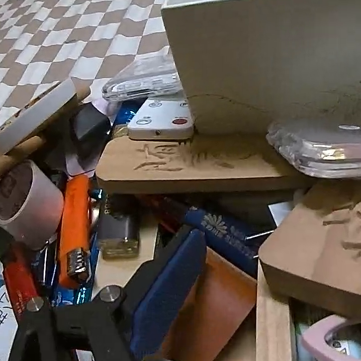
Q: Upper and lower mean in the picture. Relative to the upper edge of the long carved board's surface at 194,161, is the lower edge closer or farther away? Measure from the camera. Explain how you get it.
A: Normal (right, down, forward): x=-0.11, y=-0.77, z=-0.63
Result: closer
